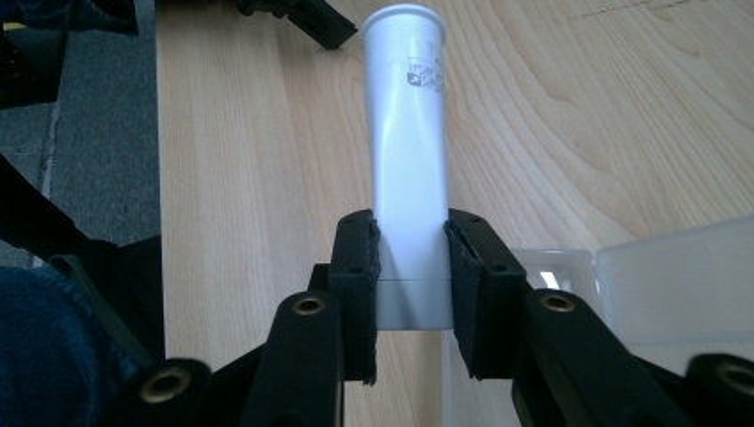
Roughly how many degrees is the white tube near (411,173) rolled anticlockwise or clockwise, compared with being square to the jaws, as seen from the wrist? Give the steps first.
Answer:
Ends: upper (402,5); lower (419,328)
Axis, lower to upper (right, down, forward): (-0.05, -1.00, 0.05)
Fingers: (-0.01, -0.31, 0.95)
Result: Anticlockwise by 3 deg
